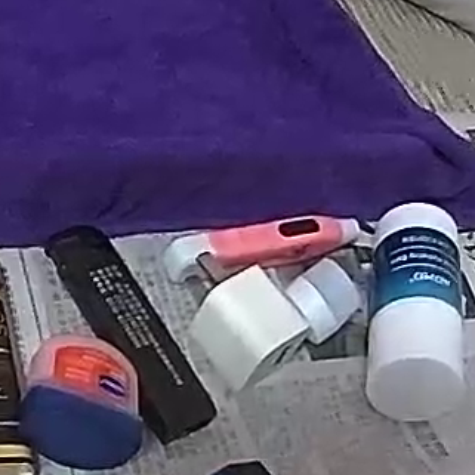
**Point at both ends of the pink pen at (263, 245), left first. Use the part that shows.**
(163, 254) and (362, 235)

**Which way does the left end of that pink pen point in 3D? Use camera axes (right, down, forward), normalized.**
[-0.81, 0.07, -0.59]

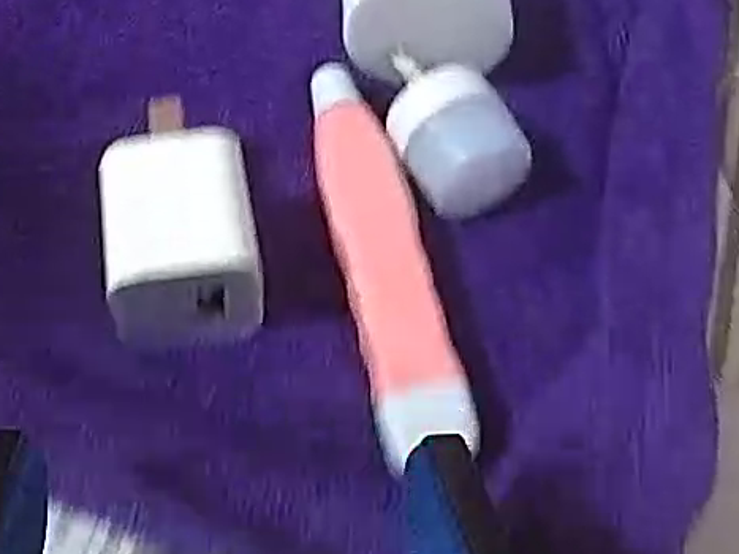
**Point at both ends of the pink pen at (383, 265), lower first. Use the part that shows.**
(435, 464) and (328, 66)

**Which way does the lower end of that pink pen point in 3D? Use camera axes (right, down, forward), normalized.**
[0.22, 0.85, -0.48]

